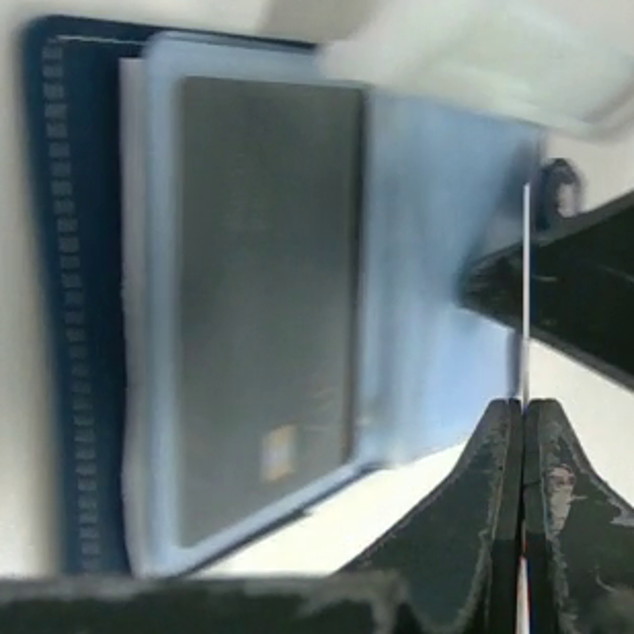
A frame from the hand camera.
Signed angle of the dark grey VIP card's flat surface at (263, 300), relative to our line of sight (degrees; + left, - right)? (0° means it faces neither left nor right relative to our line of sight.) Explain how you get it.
Normal (right, down, forward): [0.73, 0.20, -0.65]
Result: -45
